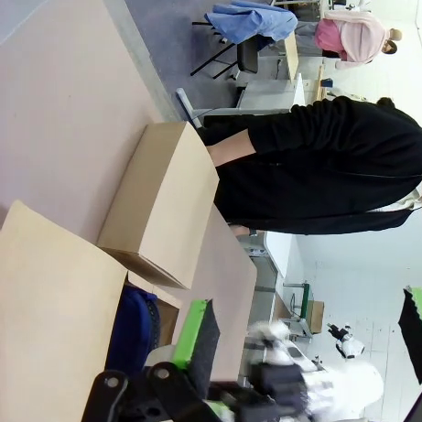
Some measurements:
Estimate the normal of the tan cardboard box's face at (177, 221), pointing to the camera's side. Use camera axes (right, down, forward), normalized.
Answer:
[0.90, 0.05, -0.44]
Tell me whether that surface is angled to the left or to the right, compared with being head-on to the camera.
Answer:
Right
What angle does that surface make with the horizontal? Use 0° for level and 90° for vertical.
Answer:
1°
